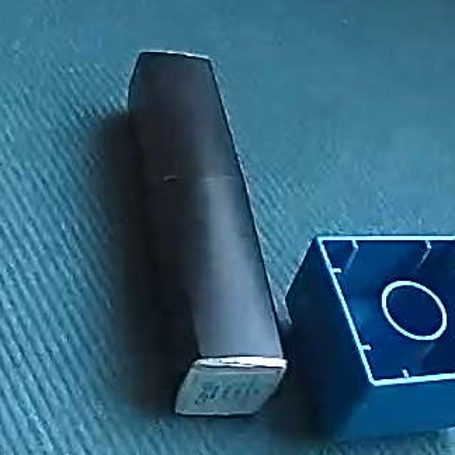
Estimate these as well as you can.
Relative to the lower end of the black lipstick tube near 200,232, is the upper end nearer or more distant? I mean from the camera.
More distant.
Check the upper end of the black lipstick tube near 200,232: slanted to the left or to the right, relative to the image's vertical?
To the left.
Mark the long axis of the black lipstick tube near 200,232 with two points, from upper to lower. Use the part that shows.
160,48 and 236,417
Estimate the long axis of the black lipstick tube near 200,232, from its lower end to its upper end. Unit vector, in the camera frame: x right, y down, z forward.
(-0.17, -0.76, 0.62)
